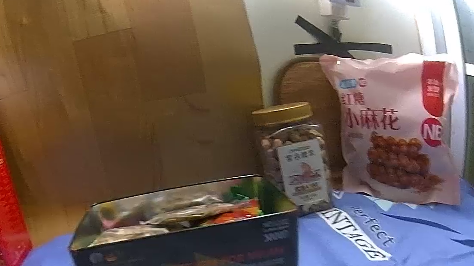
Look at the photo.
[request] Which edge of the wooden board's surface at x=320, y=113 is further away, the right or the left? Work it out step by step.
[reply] Normal (right, down, forward): (0.09, 0.13, -0.99)
Result: the right edge
